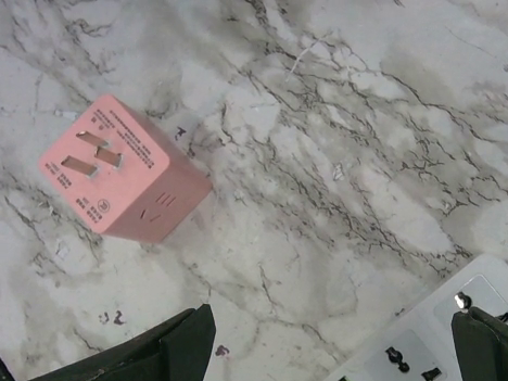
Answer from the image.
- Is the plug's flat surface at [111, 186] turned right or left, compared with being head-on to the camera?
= Left.
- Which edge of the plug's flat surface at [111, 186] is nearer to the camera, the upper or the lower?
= Lower.
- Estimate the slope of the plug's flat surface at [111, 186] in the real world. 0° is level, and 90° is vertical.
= 4°.
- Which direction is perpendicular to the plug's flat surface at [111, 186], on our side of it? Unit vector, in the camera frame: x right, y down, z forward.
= [-0.30, -0.23, -0.93]
